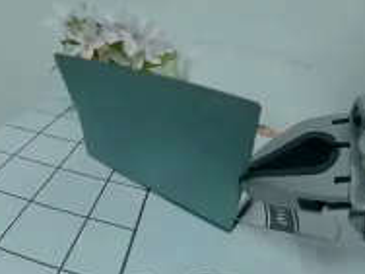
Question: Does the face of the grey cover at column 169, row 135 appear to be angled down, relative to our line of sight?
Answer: yes

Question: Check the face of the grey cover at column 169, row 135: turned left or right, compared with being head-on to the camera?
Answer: left

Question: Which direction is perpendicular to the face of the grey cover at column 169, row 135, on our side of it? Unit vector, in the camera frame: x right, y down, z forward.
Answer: x=-0.49, y=0.45, z=-0.75

